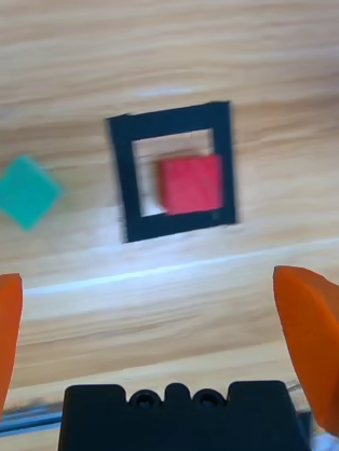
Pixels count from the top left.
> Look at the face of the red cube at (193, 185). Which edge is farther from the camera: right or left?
The right edge.
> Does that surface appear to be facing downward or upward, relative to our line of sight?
Downward.
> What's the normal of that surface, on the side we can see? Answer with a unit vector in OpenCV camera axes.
(0.24, 0.23, -0.94)
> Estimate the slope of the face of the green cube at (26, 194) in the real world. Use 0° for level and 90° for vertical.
1 degree.
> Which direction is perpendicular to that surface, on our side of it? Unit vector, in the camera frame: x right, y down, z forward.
(0.21, 0.17, -0.96)
